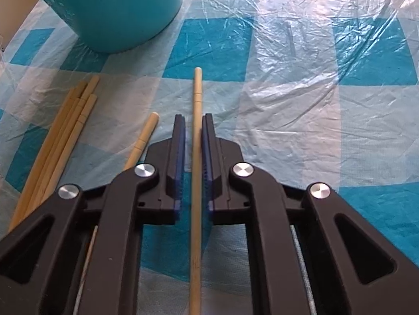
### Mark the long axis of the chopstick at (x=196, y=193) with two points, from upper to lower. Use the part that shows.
(x=197, y=67) and (x=194, y=314)

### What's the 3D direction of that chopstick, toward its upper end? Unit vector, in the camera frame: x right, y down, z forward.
[-0.02, -0.96, 0.29]

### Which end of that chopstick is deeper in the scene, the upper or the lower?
upper

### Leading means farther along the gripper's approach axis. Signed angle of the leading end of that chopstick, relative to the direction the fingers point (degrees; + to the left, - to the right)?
-1

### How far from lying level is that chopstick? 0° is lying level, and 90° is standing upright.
0°

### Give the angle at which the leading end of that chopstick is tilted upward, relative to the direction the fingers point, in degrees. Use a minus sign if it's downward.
36

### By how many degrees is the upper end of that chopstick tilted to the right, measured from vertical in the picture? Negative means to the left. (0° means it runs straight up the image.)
1

